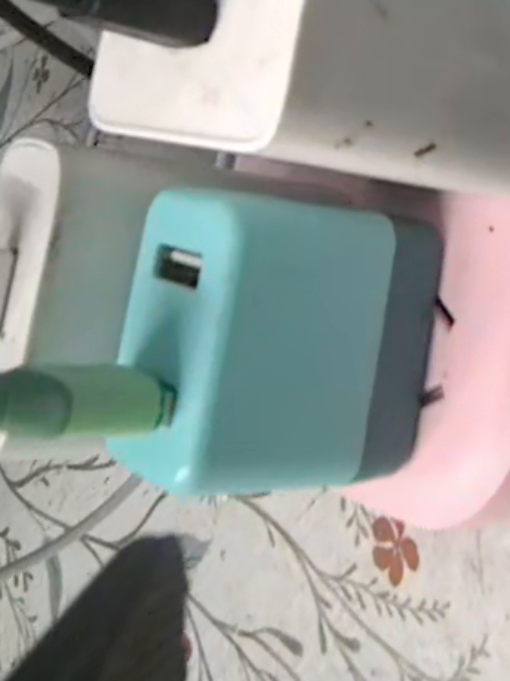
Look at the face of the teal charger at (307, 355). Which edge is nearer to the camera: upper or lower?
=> Upper.
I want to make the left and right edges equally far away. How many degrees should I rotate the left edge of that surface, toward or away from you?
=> Turn it away from me by 36°.
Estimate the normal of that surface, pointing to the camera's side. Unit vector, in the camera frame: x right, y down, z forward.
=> [0.54, 0.22, -0.81]
